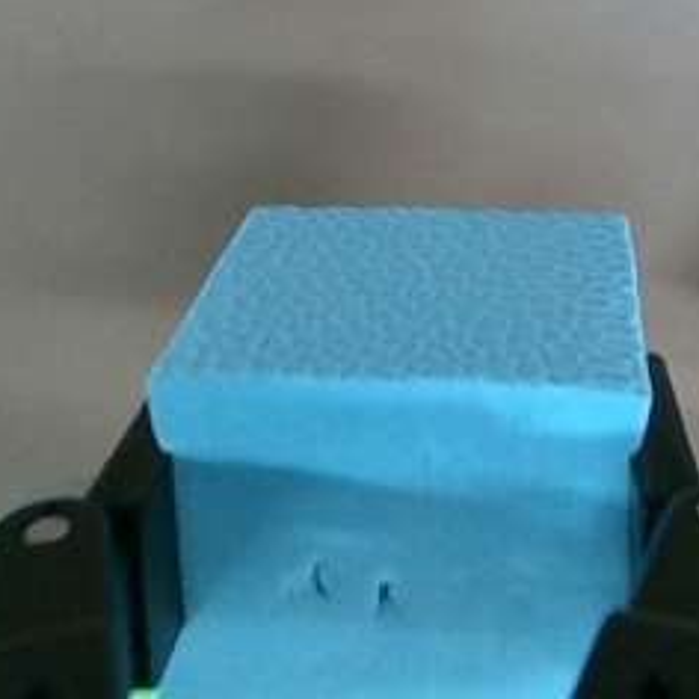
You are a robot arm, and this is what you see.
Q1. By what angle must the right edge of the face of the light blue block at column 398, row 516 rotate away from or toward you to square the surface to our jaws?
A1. Turn it 1 deg away from me

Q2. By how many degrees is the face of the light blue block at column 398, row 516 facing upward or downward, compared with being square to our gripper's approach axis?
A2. 2 deg up

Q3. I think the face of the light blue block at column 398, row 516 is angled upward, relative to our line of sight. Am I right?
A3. No

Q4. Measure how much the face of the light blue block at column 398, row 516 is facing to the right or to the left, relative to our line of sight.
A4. 5 deg left

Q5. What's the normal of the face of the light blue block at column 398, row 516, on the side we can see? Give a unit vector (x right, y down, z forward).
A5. [-0.12, 0.37, -0.92]

